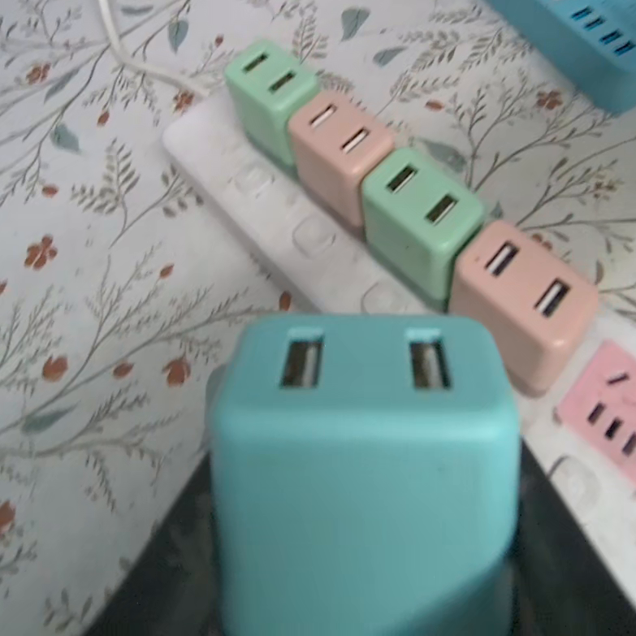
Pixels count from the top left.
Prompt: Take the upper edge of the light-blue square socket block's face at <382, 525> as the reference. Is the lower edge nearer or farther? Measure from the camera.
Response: Farther

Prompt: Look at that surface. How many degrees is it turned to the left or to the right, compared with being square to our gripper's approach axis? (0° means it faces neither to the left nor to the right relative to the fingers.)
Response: To the left by 3°

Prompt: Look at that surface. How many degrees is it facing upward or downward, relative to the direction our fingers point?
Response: Upward by 18°

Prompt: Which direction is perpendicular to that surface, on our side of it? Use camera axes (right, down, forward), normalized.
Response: x=-0.12, y=0.42, z=-0.90

